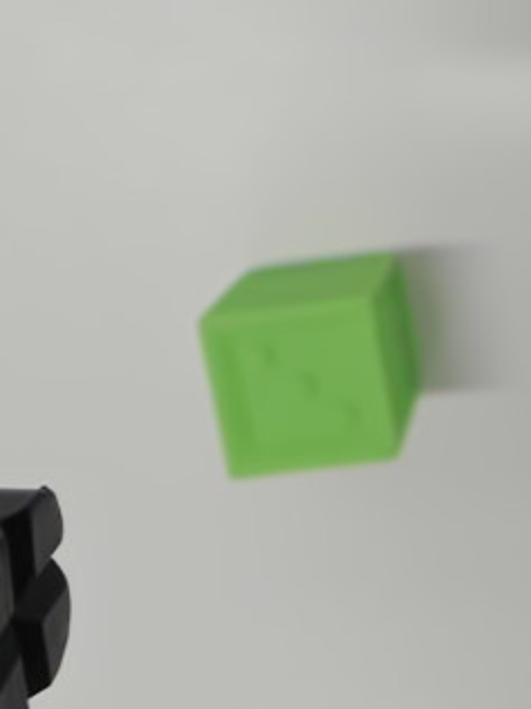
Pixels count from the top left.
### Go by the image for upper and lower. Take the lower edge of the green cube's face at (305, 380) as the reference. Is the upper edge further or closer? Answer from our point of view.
Closer.

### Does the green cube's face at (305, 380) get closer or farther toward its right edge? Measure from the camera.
Closer.

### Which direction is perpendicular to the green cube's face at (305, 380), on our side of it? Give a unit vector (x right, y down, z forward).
(-0.25, 0.31, -0.92)

